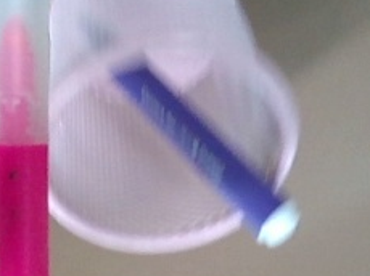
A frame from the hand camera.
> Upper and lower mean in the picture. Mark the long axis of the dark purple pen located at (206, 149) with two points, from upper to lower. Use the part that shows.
(121, 64) and (291, 235)
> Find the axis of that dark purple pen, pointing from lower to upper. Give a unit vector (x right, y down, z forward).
[-0.70, -0.71, 0.10]
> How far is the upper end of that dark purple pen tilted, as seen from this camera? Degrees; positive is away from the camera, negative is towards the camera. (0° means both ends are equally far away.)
4
